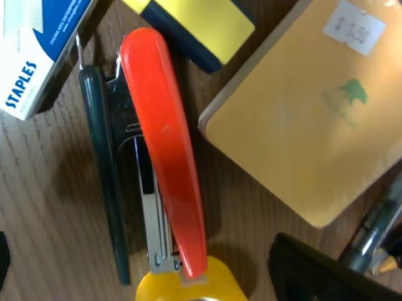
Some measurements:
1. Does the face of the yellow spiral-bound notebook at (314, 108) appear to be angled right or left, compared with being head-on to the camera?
Right.
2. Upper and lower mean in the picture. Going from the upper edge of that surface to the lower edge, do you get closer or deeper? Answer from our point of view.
Deeper.
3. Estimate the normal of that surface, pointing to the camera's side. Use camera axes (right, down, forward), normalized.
[0.28, 0.34, -0.90]
